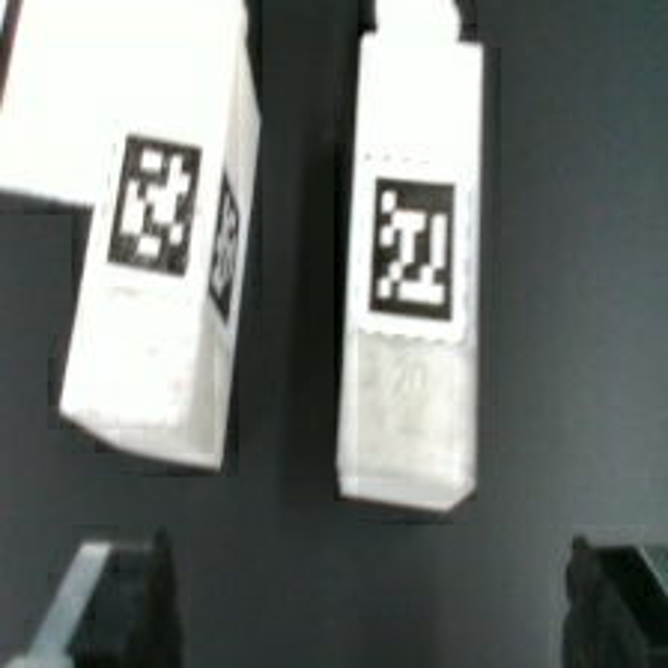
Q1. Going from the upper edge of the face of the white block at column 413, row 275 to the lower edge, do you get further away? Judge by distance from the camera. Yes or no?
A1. No

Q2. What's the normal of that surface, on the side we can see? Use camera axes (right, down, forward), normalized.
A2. (-0.05, -0.27, -0.96)

